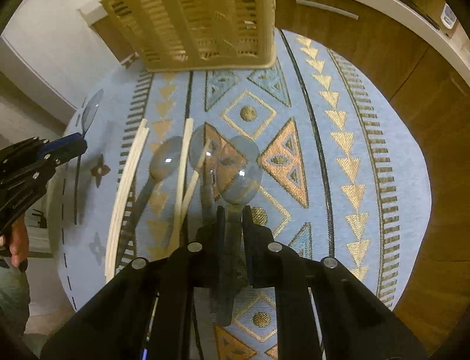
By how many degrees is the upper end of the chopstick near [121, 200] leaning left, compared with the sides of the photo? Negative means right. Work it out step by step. Ends: upper [148, 119]; lower [108, 283]
Result: -14
